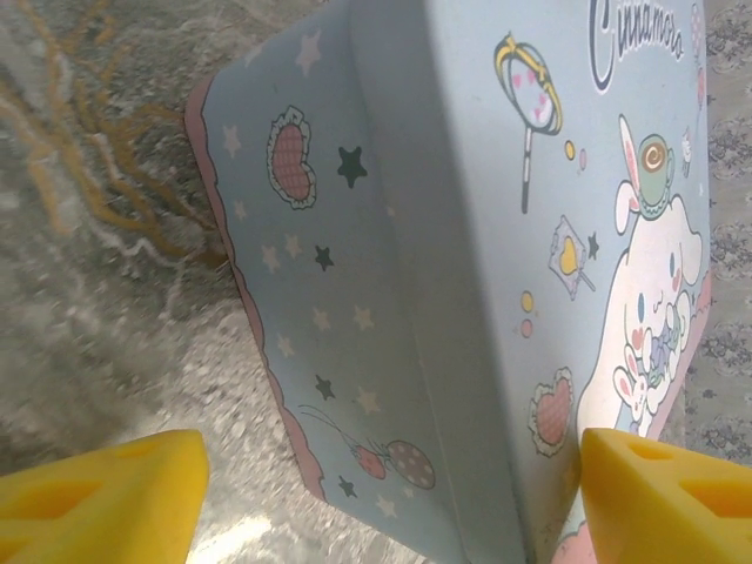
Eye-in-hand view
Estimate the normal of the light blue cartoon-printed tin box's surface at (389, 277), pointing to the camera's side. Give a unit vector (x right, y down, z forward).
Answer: x=-0.68, y=0.36, z=-0.64
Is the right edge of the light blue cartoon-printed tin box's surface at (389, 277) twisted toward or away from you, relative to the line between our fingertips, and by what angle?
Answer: 42 degrees toward
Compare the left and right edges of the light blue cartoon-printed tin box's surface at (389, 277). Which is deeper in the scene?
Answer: left
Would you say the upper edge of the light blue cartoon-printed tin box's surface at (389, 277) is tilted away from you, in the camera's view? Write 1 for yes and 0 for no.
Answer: 0
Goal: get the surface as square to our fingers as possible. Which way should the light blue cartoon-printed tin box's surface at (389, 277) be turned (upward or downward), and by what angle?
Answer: turn it 3 degrees up
